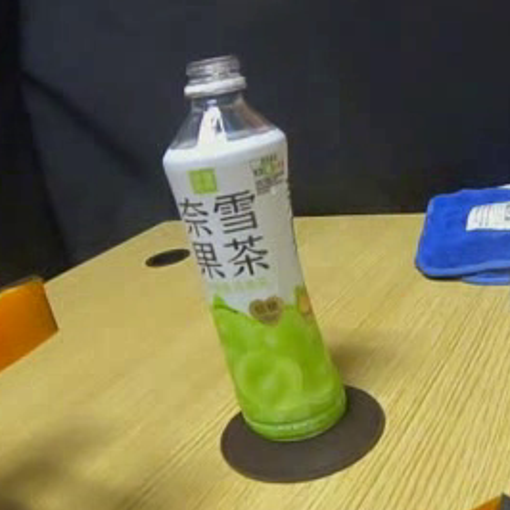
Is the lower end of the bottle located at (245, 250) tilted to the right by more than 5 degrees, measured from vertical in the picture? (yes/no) Yes.
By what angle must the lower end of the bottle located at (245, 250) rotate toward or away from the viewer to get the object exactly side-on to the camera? Turn it 23 degrees toward the viewer.
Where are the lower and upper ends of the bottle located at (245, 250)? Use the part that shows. (307, 437) and (209, 58)
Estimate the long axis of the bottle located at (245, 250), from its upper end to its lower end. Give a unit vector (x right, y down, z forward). (0.21, 0.91, 0.36)
